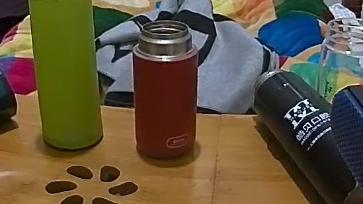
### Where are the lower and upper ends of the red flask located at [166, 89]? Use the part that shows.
[166, 158] and [165, 20]

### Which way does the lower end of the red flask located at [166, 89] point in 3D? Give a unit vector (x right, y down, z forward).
[0.00, 0.92, 0.40]

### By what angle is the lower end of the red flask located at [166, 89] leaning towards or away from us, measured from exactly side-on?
22 degrees away from us

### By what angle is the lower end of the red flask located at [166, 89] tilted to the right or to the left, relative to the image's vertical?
0 degrees

